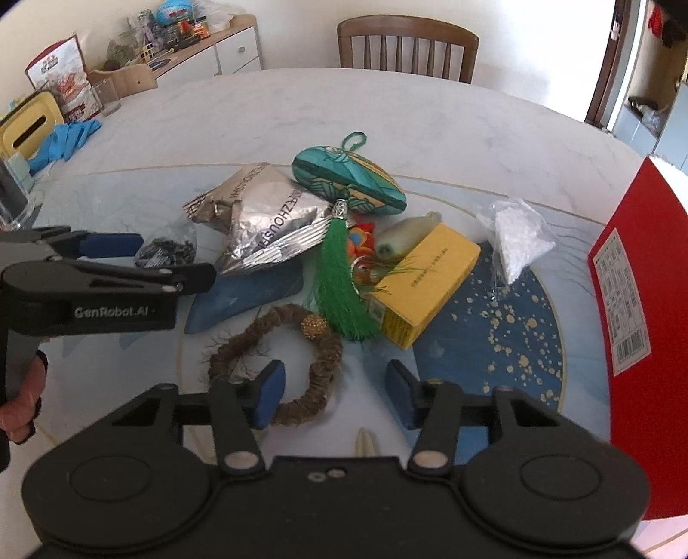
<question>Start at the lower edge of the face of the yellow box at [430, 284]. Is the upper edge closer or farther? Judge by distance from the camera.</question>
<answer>farther</answer>
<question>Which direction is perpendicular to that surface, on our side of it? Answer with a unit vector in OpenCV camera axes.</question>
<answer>[0.01, -0.54, -0.84]</answer>
